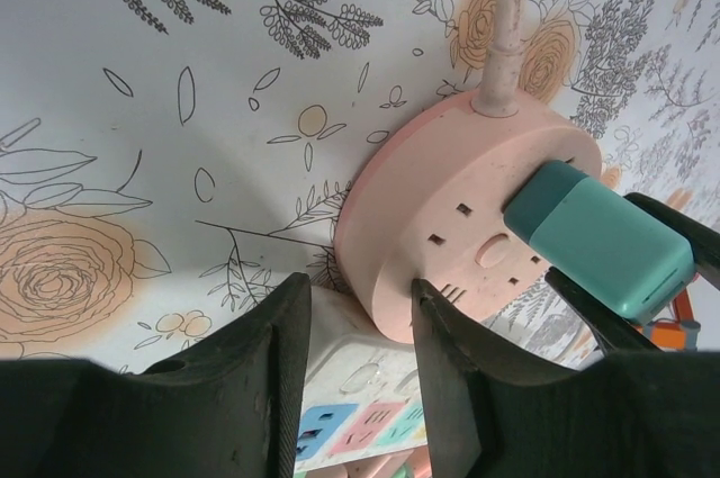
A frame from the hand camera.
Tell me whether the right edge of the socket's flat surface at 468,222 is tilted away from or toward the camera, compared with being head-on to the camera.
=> Away.
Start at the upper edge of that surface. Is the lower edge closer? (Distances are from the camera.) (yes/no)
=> No.
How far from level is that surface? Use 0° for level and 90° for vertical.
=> 6 degrees.
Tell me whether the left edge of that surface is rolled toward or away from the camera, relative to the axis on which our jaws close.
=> Toward.
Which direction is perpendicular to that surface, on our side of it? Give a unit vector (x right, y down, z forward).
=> (0.46, 0.63, -0.62)
